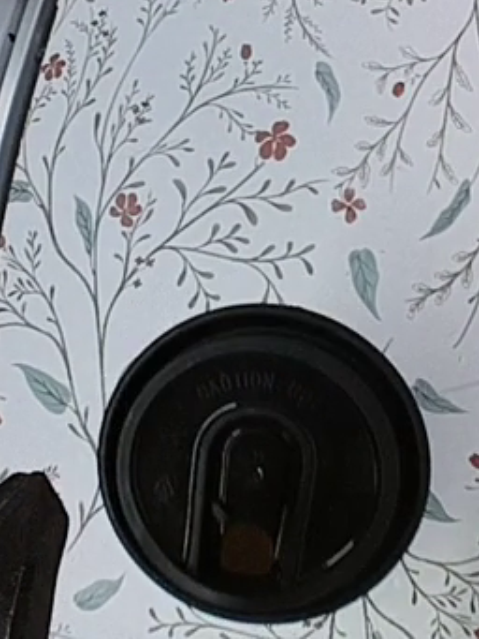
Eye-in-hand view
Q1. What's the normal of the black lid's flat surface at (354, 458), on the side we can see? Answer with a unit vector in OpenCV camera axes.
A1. (-0.18, -0.03, -0.98)

